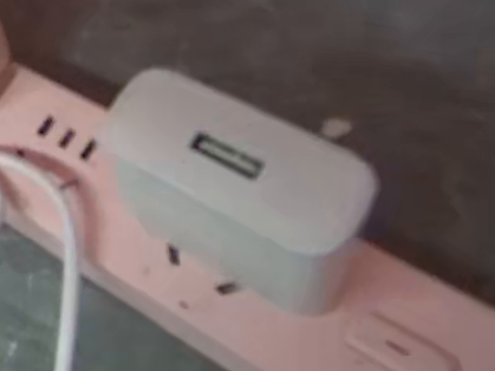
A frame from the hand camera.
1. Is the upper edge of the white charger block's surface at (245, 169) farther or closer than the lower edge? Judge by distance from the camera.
farther
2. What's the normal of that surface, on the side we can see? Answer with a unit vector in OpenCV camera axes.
x=0.01, y=-0.30, z=-0.95
